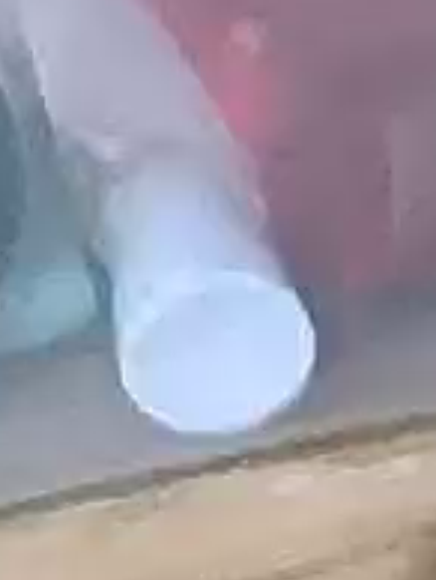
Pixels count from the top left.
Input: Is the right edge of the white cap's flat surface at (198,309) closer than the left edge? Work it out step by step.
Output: Normal (right, down, forward): (0.38, 0.62, -0.69)
Result: No.
